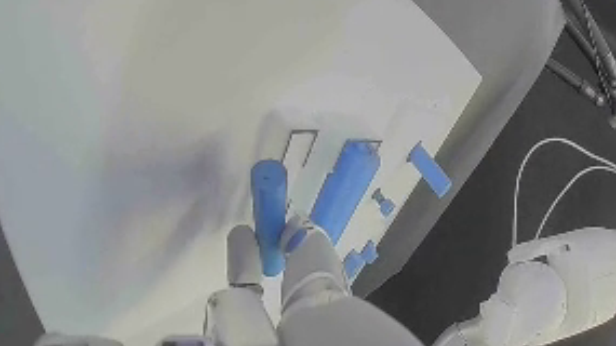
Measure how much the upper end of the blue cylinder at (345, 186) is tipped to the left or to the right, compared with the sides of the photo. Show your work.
Ends: upper (371, 142); lower (320, 229)
Result: Right by 30 degrees.

